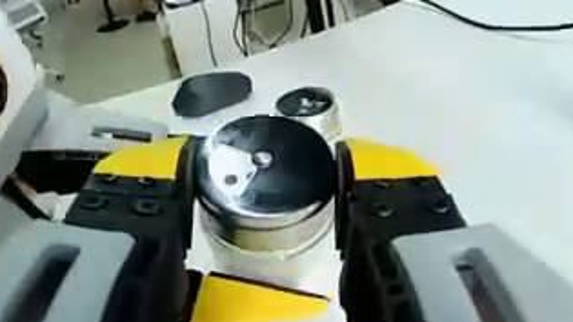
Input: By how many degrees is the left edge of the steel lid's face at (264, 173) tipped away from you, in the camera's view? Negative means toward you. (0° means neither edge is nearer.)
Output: -4
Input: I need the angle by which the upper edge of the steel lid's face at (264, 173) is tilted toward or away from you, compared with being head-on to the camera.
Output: away by 41°
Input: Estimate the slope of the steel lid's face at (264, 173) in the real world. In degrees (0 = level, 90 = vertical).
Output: 15°
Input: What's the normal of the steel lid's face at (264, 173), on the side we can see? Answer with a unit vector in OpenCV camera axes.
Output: [0.08, -0.68, -0.73]
